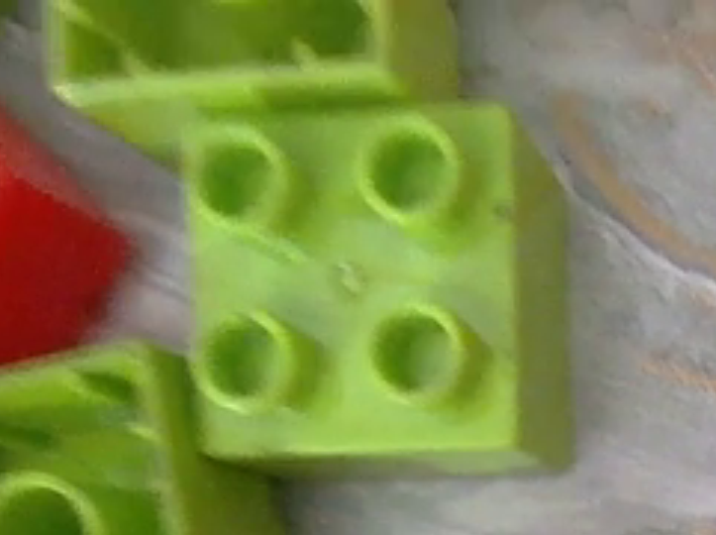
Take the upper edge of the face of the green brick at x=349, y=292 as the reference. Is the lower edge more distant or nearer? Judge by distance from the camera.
Nearer.
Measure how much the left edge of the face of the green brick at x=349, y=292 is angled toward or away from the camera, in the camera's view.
23 deg away.
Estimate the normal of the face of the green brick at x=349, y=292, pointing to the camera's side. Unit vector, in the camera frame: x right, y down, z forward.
[-0.36, -0.27, -0.89]
